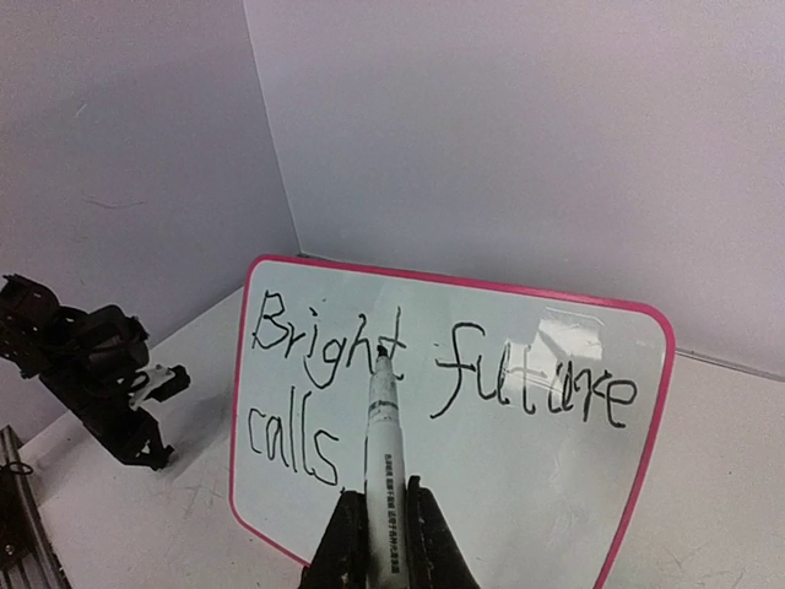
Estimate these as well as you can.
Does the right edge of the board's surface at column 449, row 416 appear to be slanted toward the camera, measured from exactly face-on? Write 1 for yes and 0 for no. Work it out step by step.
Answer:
Normal (right, down, forward): x=-0.49, y=-0.05, z=-0.87
Result: 1
